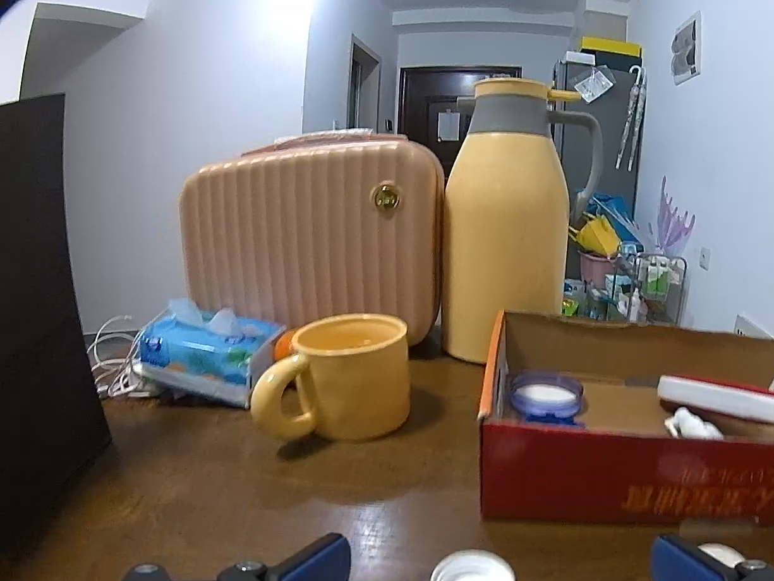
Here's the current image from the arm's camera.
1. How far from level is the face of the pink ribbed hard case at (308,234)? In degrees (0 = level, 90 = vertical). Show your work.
Normal (right, down, forward): x=-0.18, y=0.22, z=-0.96
Up: x=-0.05, y=-0.97, z=-0.23
Result: 90°
